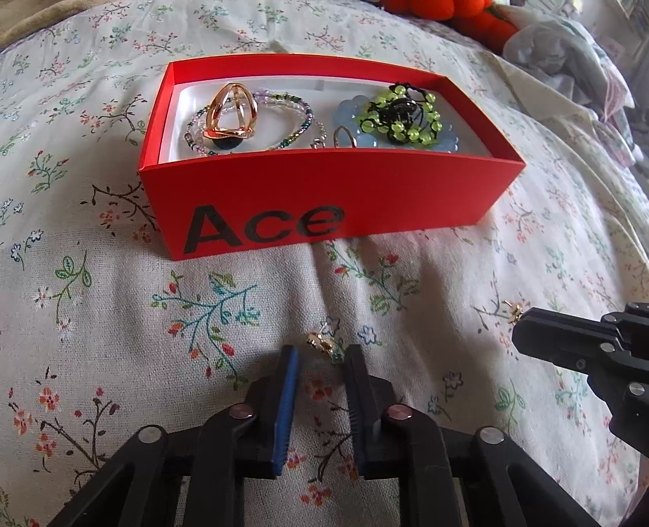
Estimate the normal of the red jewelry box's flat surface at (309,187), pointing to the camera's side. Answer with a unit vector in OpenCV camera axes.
x=0.26, y=0.85, z=-0.46
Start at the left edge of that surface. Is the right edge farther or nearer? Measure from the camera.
Farther.
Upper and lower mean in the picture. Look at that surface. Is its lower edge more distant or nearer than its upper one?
More distant.
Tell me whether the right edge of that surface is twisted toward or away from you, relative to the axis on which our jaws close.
Away.
